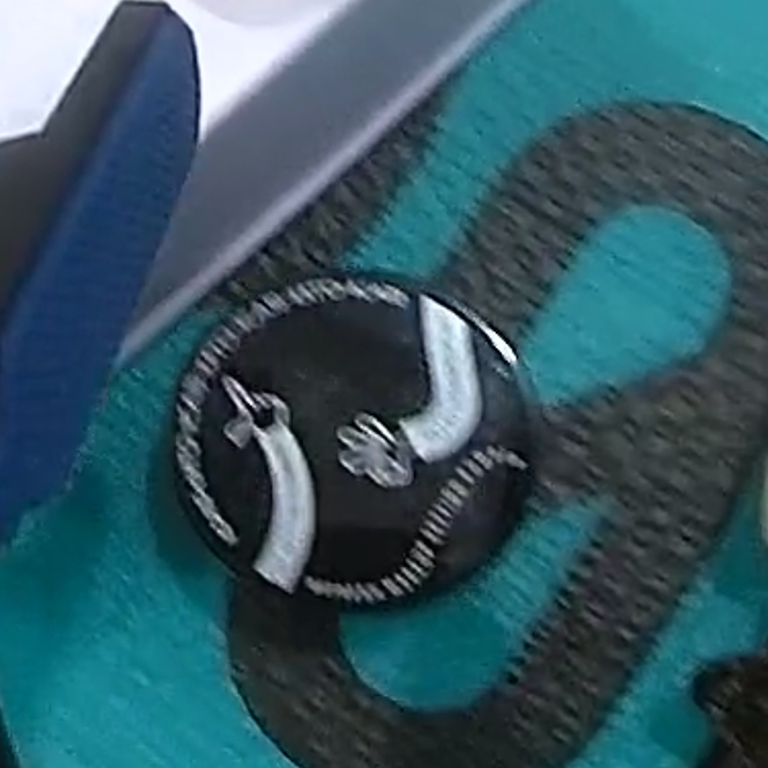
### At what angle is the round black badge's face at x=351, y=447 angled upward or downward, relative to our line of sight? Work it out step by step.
Normal (right, down, forward): [0.02, -0.14, -0.99]
Result: upward by 5 degrees

